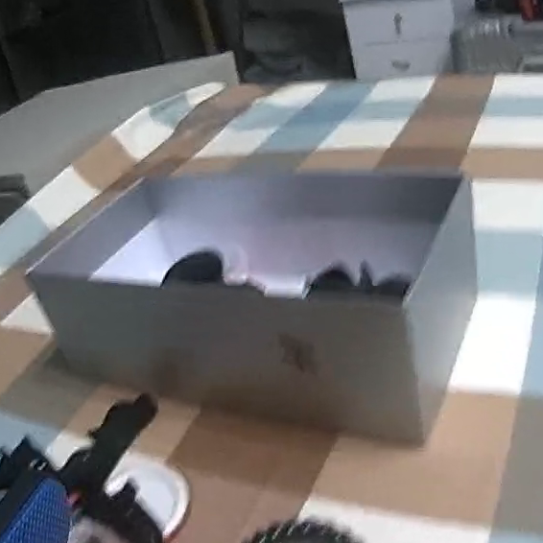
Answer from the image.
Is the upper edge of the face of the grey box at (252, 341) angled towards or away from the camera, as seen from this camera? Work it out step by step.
Normal (right, down, forward): x=-0.45, y=0.54, z=-0.71
Result: towards
